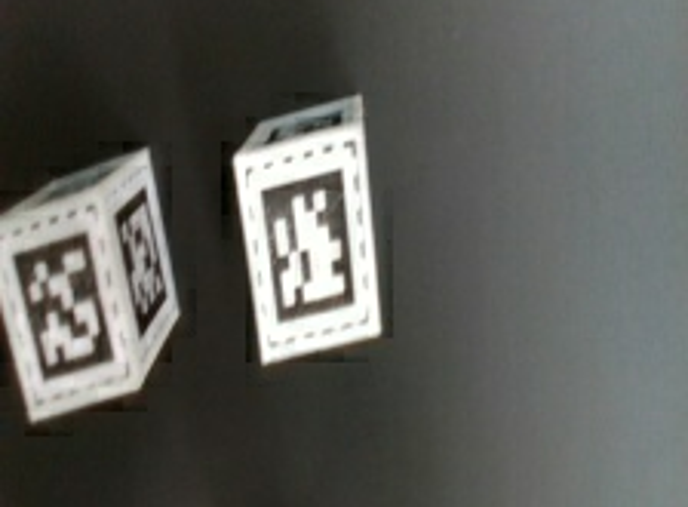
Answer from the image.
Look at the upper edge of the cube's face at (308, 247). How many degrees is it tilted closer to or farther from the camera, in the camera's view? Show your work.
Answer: Normal (right, down, forward): (-0.01, 0.25, -0.97)
Result: Closer by 14 degrees
